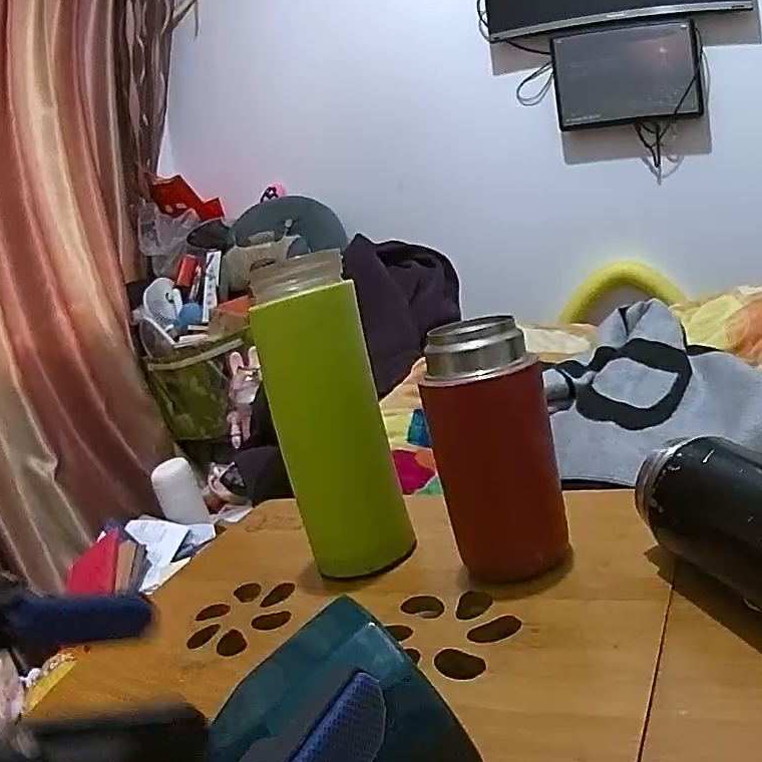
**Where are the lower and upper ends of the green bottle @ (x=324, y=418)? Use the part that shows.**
(x=368, y=575) and (x=293, y=258)

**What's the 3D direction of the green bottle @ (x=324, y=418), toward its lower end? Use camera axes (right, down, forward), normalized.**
x=0.21, y=0.96, z=0.18

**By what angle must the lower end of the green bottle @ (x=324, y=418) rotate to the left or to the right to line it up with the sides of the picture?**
turn it left by 13 degrees

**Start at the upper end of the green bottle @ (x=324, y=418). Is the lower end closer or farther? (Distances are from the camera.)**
farther

